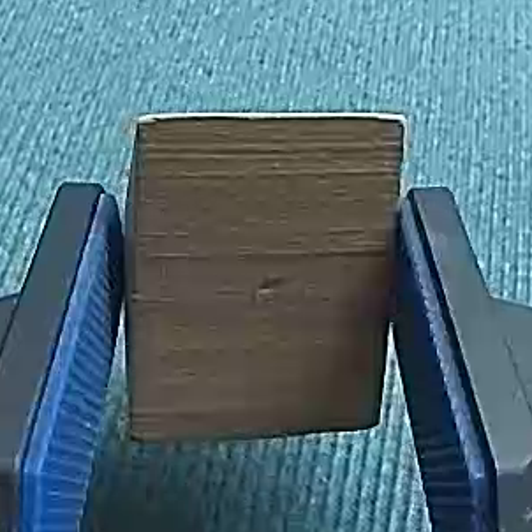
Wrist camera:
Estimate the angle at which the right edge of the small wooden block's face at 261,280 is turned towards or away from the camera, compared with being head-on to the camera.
away by 7 degrees
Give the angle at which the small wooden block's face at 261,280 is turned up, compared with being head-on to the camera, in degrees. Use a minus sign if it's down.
-21
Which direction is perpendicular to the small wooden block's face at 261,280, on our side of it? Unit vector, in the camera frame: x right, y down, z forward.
[0.12, 0.34, -0.93]
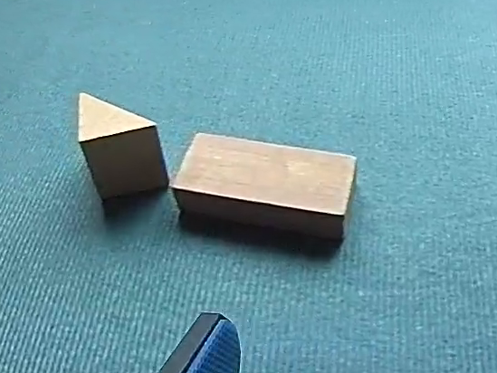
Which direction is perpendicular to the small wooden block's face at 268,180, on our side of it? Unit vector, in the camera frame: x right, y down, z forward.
[-0.10, -0.66, -0.75]
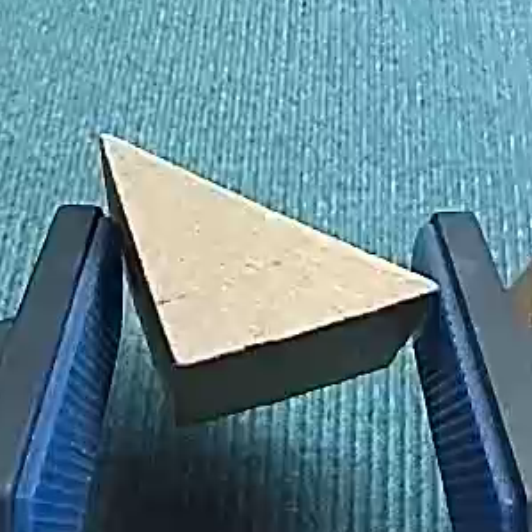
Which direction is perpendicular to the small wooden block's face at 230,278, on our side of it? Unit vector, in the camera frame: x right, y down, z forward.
[-0.04, -0.46, -0.89]
